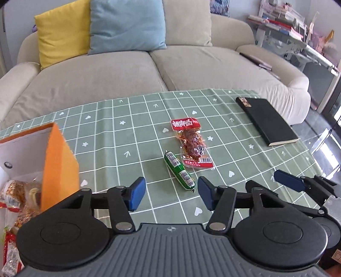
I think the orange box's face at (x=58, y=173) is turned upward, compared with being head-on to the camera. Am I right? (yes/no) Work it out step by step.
Normal (right, down, forward): (0.94, -0.19, 0.29)
Result: Yes

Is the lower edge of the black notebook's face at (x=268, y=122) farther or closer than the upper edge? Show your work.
Normal (right, down, forward): (0.06, -0.67, -0.74)
Result: Closer

